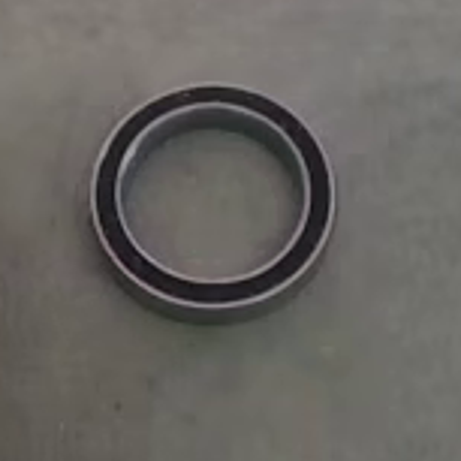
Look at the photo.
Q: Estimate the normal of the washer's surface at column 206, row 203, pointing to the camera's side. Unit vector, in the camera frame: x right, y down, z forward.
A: (0.04, -0.39, -0.92)
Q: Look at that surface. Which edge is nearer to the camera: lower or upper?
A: Lower
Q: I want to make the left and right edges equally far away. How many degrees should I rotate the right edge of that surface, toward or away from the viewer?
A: Turn it 1 degree toward the viewer
